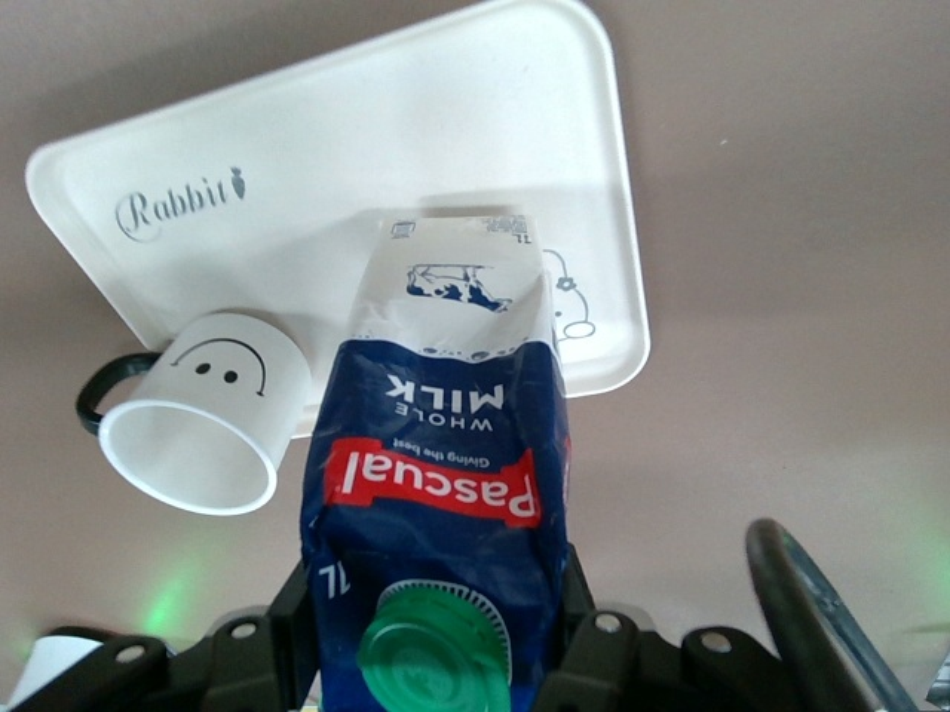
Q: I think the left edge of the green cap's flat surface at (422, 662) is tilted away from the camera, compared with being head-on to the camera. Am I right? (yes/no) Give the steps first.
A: Normal (right, down, forward): (-0.19, 0.26, -0.95)
Result: yes
